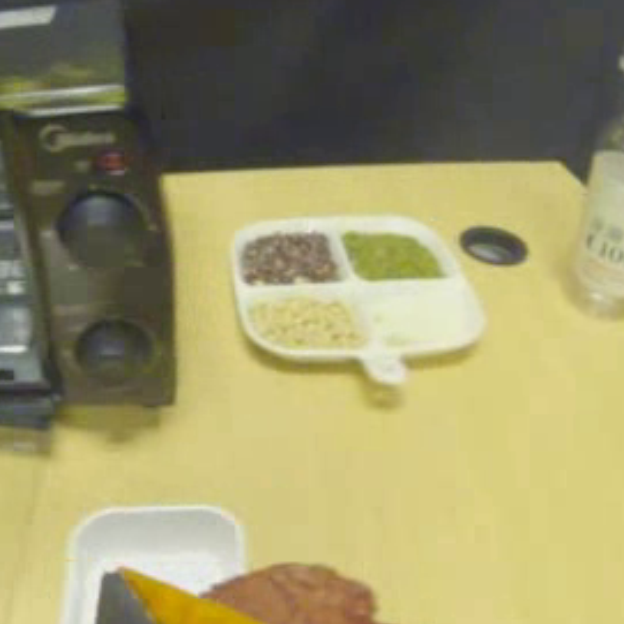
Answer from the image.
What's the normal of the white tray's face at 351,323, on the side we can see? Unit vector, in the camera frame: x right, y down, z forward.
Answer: (0.07, -0.76, -0.65)
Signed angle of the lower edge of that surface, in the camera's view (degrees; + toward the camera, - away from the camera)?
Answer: 49
